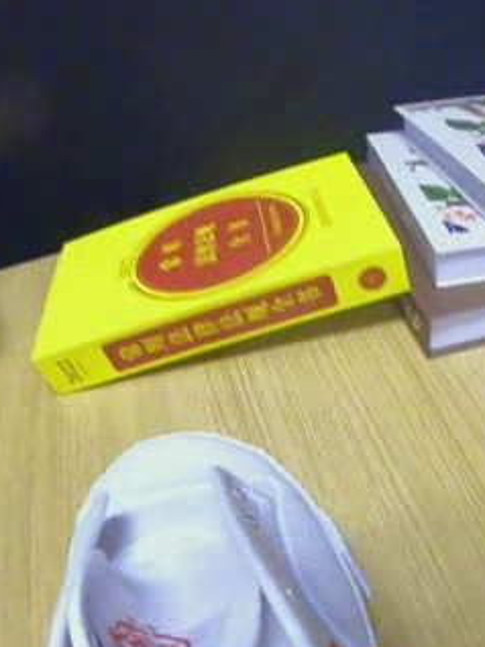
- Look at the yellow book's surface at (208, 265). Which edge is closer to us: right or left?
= right
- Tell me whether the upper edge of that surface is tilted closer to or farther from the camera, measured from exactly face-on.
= farther
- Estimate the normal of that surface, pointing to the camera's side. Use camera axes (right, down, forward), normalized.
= (-0.31, -0.71, -0.63)
